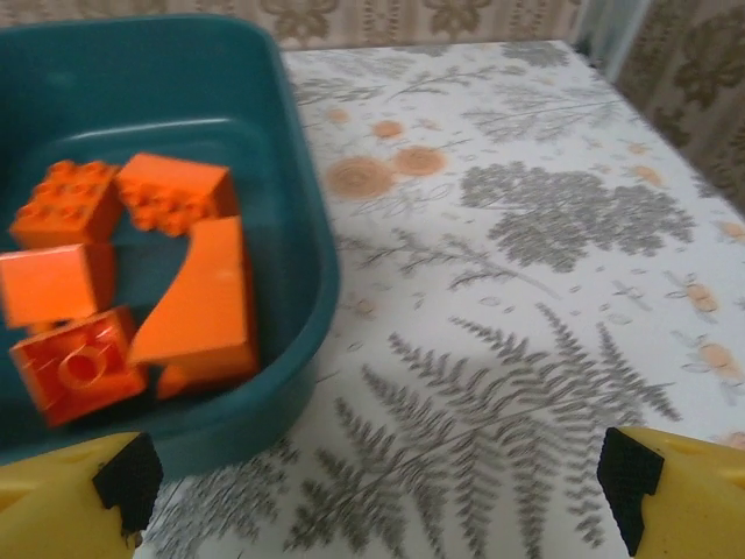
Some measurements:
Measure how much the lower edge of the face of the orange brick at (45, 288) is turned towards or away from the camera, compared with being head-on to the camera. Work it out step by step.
Normal (right, down, forward): x=0.21, y=0.10, z=-0.97
Result: 7 degrees away from the camera.
